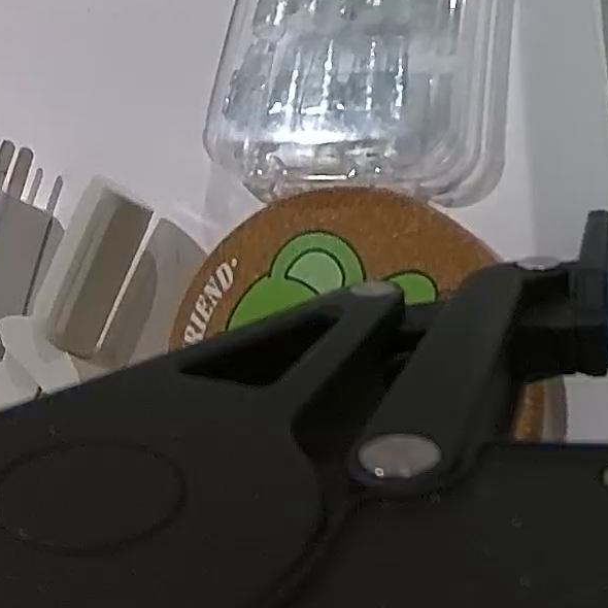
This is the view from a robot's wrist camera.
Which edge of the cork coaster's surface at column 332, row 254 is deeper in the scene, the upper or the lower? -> Upper.
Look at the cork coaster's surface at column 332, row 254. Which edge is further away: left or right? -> Left.
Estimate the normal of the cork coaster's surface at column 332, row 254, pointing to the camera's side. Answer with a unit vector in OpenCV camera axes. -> (-0.50, -0.21, -0.84)
